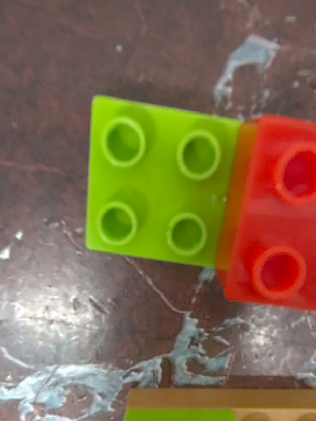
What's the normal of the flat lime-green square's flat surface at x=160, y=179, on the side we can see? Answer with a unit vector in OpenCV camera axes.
(-0.08, 0.17, -0.98)

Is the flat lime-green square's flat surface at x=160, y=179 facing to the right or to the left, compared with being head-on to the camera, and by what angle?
Left by 4°.

